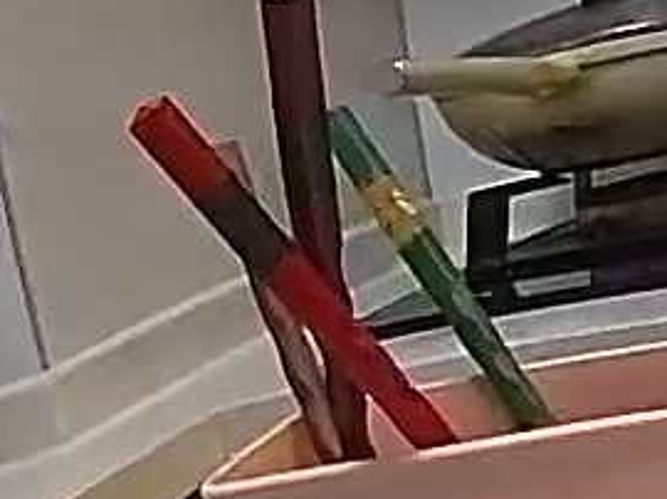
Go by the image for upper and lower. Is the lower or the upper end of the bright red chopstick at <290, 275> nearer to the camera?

the upper end

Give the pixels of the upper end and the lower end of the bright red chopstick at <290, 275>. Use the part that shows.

<142, 105> and <442, 448>

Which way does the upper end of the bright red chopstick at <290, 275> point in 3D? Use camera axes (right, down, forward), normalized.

[-0.63, -0.74, -0.25]

